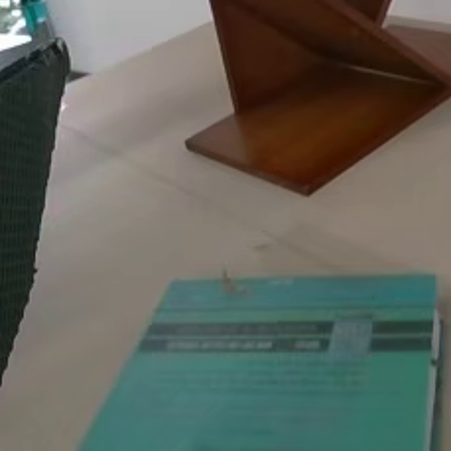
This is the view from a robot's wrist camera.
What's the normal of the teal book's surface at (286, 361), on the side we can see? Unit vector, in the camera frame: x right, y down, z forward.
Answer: x=-0.25, y=-0.80, z=-0.54
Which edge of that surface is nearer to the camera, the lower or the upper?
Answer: lower
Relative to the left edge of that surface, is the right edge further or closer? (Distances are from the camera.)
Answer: closer
